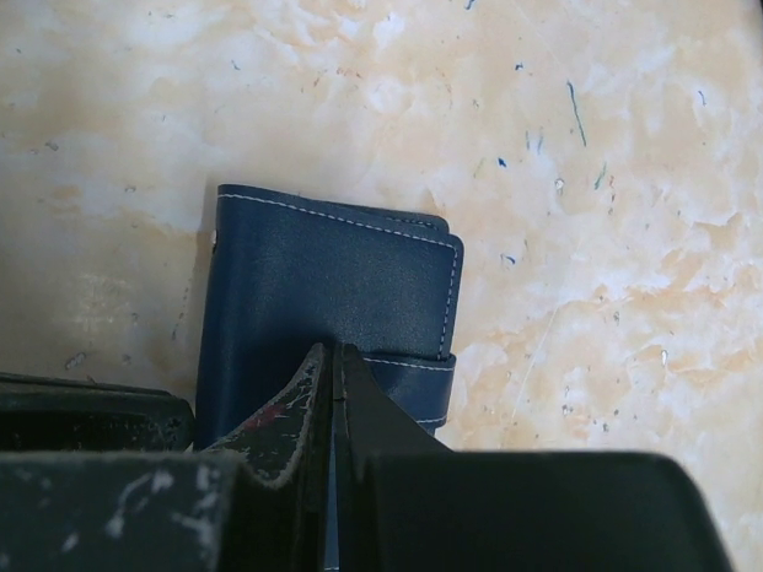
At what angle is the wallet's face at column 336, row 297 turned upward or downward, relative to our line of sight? 7 degrees down
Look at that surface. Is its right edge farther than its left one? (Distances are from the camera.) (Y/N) Y
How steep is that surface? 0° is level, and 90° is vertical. 5 degrees
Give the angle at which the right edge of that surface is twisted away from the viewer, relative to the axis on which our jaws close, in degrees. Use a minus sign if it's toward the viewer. 18
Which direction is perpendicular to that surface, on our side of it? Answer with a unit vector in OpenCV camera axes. [0.38, 0.10, -0.92]
